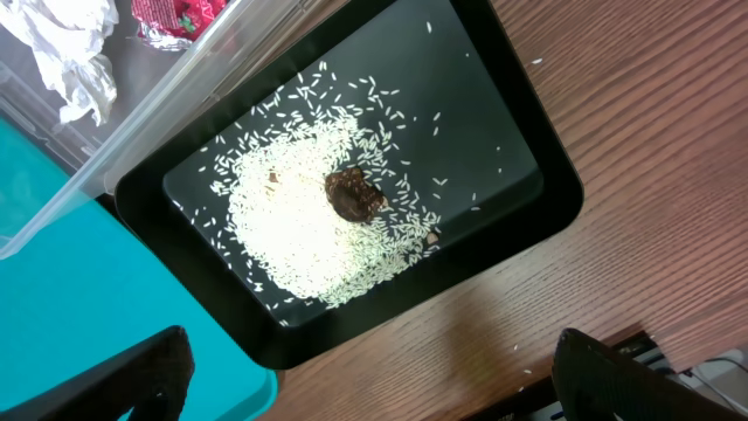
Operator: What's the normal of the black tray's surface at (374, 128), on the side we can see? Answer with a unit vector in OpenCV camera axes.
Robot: x=-0.05, y=0.36, z=-0.93
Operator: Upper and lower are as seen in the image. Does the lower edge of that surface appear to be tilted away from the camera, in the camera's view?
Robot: Yes.
